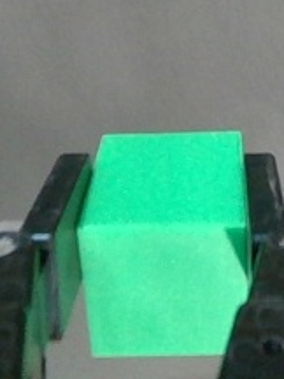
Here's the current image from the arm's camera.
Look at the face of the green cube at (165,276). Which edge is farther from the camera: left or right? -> left
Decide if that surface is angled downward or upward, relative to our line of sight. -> down
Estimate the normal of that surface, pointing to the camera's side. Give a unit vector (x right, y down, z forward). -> x=-0.16, y=0.57, z=-0.81
